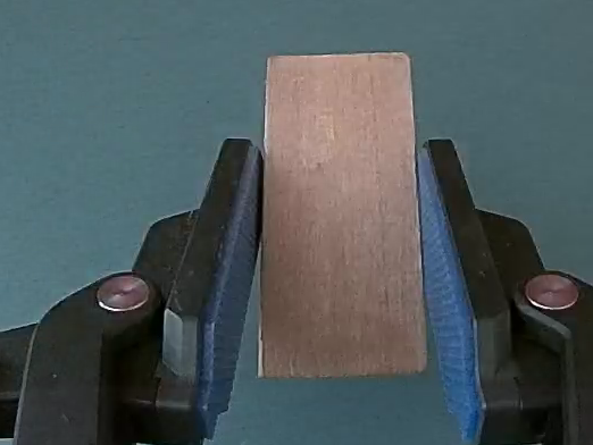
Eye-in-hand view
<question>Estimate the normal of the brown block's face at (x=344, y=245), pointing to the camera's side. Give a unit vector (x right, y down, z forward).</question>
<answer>x=-0.04, y=-0.16, z=-0.99</answer>
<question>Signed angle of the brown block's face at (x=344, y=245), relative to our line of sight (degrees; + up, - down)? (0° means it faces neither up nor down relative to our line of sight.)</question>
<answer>7</answer>
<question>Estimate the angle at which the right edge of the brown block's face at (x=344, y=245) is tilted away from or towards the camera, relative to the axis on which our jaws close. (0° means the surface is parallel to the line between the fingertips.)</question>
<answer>Away from the camera by 1°.</answer>
